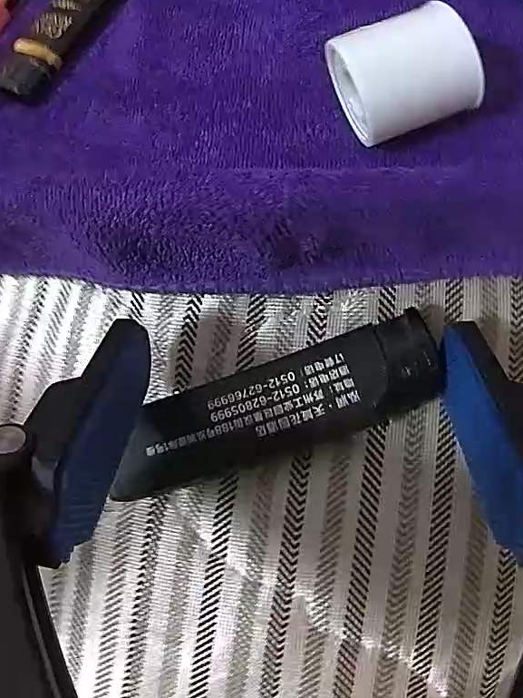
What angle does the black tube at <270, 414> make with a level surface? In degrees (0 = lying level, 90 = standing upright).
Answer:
1°.
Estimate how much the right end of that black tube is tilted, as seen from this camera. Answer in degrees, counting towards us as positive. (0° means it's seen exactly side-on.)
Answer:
8
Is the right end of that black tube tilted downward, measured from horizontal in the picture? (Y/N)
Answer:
N
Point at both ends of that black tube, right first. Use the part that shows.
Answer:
<436, 346> and <100, 467>
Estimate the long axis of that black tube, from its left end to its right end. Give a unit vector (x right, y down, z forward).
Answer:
x=0.93, y=-0.36, z=-0.10
